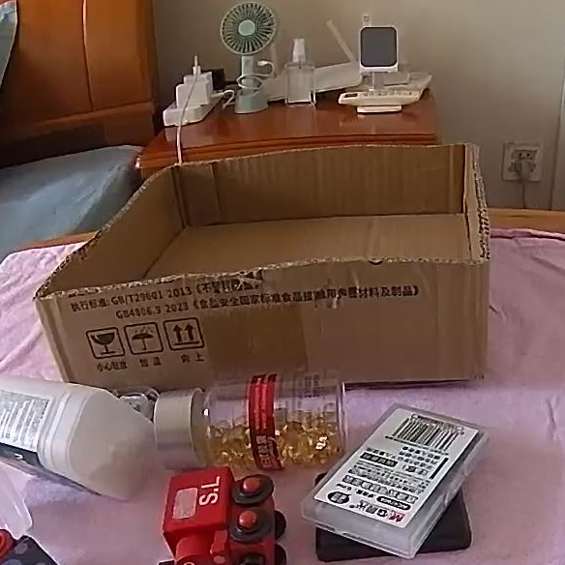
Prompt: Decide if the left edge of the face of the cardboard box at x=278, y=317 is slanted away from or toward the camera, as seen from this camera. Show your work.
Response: Normal (right, down, forward): x=-0.16, y=0.44, z=-0.88
Result: away

